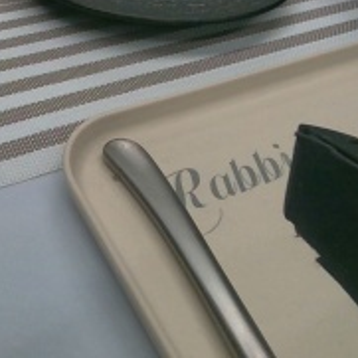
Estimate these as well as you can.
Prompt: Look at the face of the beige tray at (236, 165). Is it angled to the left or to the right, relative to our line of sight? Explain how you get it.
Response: Normal (right, down, forward): (0.22, -0.65, -0.73)
Result: To the right.

